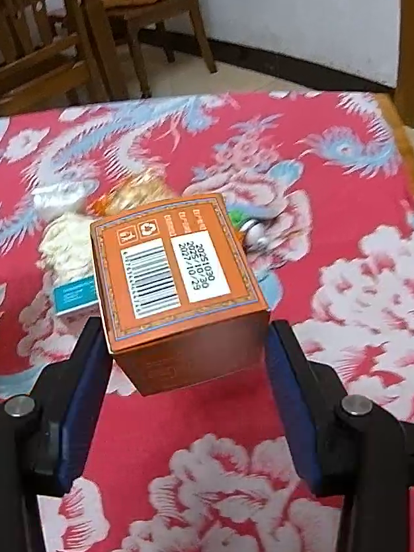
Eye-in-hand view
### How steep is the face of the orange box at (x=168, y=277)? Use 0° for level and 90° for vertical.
10°

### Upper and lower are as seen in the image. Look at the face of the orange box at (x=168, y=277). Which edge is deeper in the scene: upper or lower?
the upper edge

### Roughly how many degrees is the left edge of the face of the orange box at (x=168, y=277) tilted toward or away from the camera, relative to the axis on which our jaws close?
away from the camera by 6°

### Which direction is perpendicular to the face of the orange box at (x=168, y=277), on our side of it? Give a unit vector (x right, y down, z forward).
x=-0.07, y=-0.50, z=-0.86

